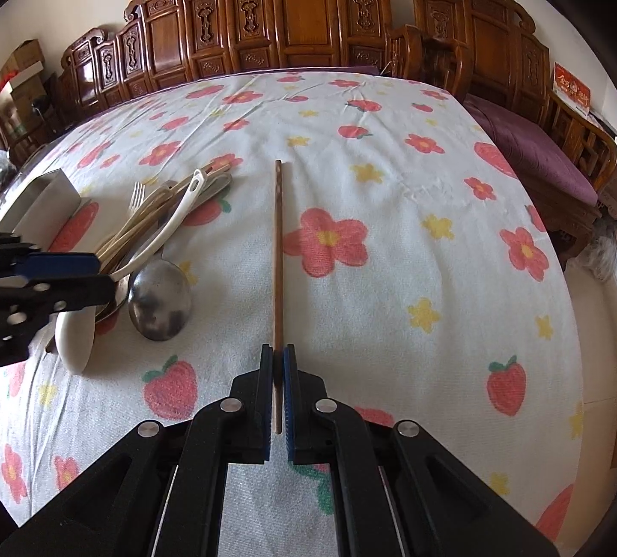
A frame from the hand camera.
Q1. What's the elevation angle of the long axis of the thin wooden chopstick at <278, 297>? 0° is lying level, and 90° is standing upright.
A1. 1°

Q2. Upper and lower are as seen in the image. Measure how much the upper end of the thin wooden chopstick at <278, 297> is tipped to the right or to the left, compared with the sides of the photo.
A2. 0°

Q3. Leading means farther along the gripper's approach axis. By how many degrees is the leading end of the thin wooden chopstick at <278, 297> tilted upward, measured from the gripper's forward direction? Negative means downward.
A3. 43

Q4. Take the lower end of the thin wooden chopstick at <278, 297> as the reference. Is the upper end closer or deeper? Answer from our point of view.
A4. deeper

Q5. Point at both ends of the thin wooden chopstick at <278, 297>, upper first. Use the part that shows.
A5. <278, 160> and <278, 434>

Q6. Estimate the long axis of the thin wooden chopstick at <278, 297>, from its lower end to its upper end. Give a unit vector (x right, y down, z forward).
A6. (-0.06, -0.83, 0.56)

